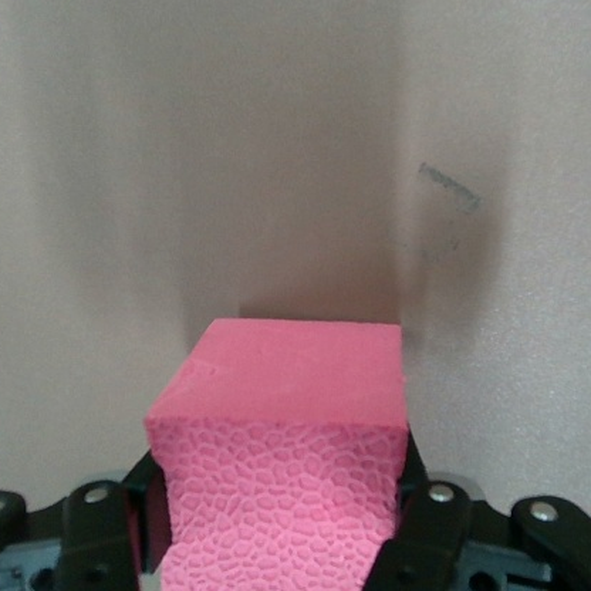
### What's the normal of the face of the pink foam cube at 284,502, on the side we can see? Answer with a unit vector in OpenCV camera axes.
x=-0.14, y=0.31, z=-0.94

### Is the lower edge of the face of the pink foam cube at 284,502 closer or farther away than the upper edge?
farther away

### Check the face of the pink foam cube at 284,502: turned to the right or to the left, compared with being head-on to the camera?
left

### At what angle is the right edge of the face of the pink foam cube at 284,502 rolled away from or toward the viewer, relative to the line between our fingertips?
5 degrees toward

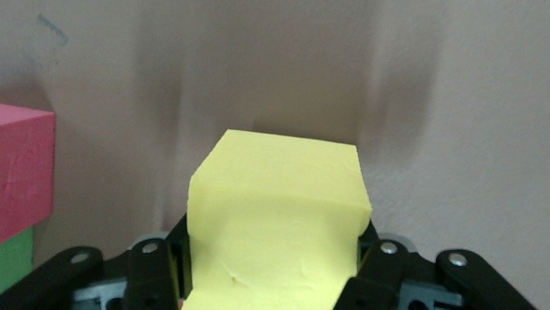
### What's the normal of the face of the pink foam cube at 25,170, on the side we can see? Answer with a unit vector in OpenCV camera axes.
x=0.97, y=0.18, z=-0.15

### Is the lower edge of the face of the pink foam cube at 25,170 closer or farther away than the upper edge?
farther away

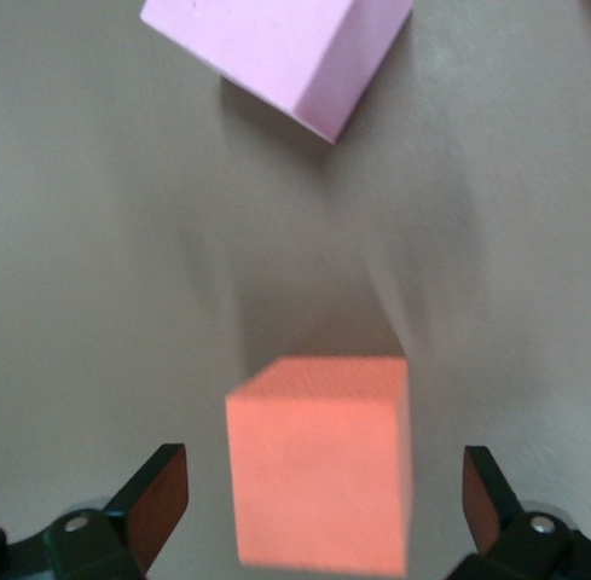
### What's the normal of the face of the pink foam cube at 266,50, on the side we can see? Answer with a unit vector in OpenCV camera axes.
x=-0.30, y=0.15, z=-0.94

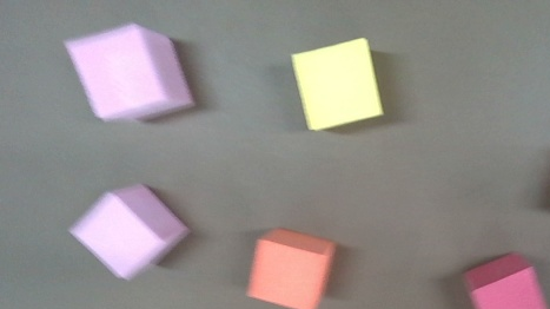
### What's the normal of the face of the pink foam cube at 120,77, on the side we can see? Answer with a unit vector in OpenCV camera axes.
x=-0.22, y=0.05, z=-0.98

